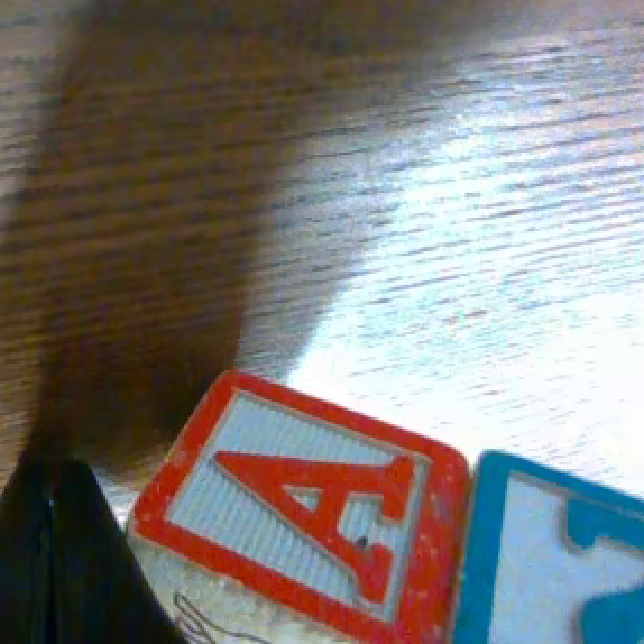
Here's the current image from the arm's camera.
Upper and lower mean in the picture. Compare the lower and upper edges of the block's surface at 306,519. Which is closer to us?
lower
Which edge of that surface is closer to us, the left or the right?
left
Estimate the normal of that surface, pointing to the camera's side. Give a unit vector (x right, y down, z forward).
x=0.23, y=-0.65, z=-0.72
